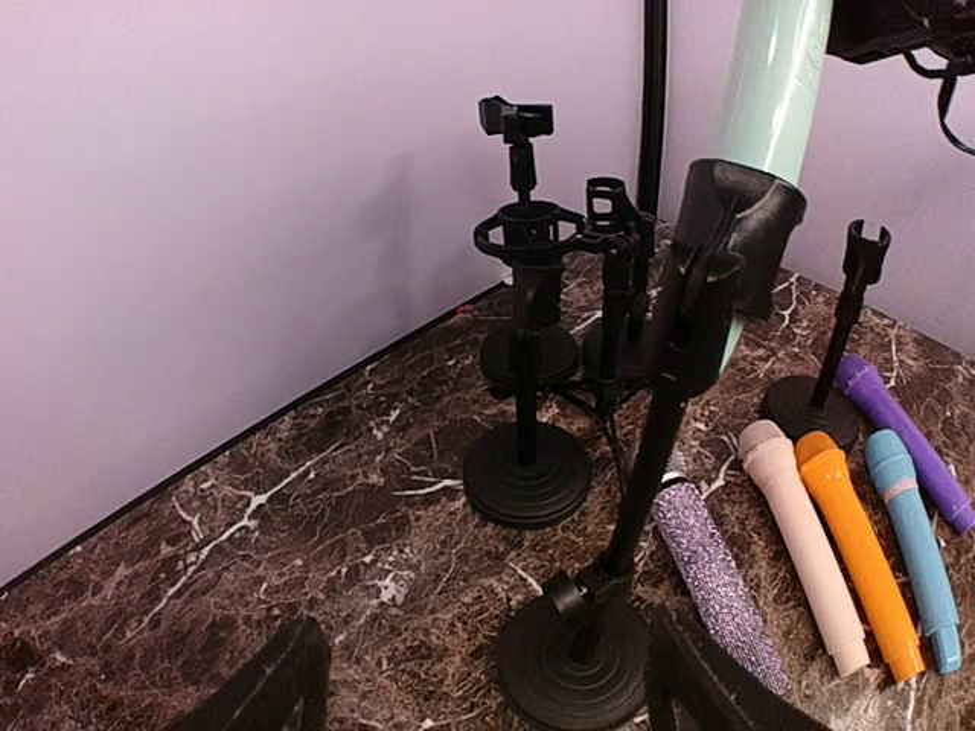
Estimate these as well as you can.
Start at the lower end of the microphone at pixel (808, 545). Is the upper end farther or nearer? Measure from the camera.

Farther.

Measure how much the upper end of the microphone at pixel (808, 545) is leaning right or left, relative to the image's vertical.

23° left.

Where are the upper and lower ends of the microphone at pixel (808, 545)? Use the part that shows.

(752, 424) and (855, 671)

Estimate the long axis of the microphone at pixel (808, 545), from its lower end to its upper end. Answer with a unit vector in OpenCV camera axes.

[-0.10, -0.70, 0.71]

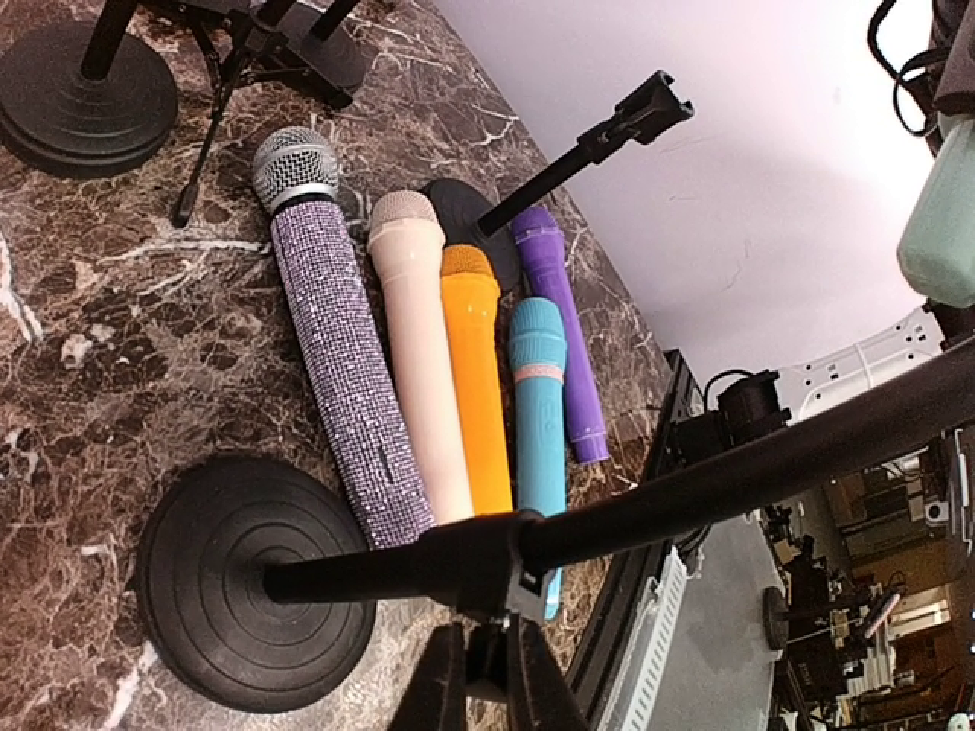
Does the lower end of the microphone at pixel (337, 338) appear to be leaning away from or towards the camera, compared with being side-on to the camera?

Towards.

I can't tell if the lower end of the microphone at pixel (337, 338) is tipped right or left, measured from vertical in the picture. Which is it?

Right.

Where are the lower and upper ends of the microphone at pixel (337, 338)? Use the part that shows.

(403, 544) and (284, 129)

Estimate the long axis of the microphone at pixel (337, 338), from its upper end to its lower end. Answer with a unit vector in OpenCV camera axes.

[0.32, 0.94, -0.09]

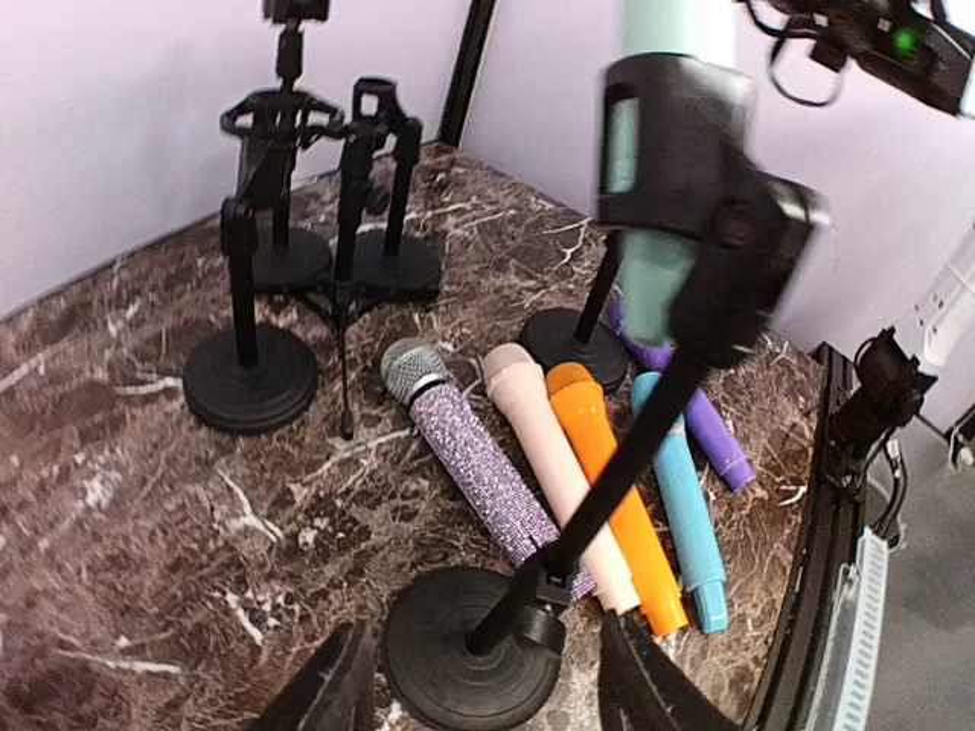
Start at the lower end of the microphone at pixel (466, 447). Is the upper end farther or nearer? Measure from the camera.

Farther.

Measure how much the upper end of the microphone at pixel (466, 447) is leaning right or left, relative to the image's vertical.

35° left.

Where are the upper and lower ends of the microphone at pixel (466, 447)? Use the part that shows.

(394, 343) and (539, 550)

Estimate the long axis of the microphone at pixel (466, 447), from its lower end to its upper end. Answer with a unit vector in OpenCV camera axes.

[-0.56, -0.71, 0.43]

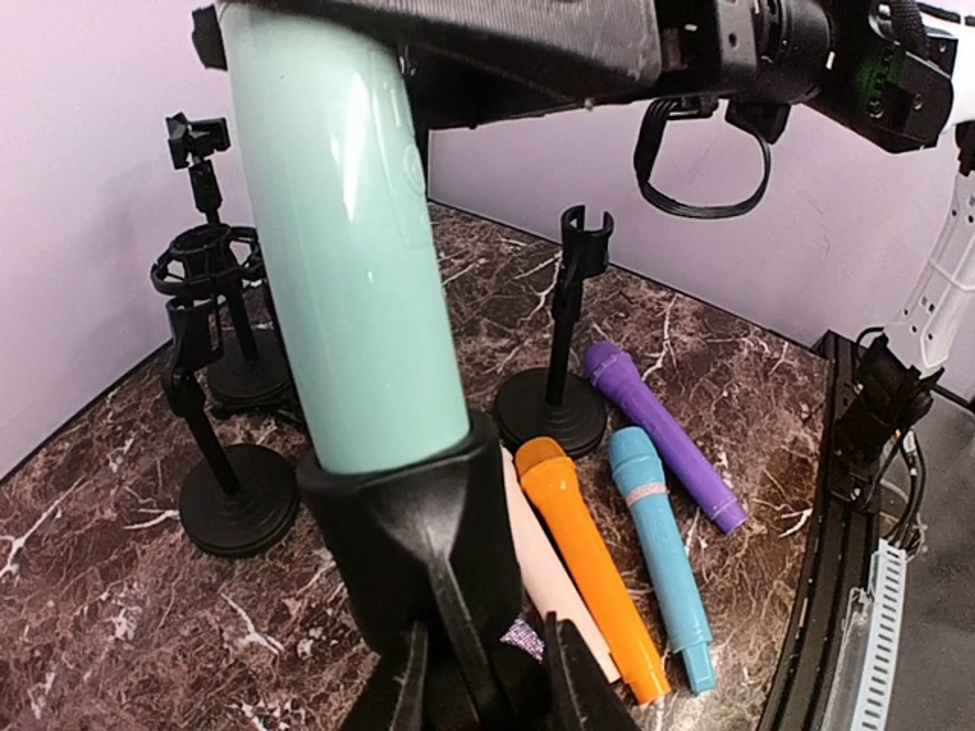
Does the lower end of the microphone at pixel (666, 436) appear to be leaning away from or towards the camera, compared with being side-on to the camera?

Towards.

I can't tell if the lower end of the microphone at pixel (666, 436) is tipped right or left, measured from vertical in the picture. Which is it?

Right.

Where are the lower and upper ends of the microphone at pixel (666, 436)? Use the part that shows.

(737, 528) and (592, 345)

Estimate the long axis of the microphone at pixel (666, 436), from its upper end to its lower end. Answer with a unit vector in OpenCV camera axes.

[0.46, 0.69, -0.56]

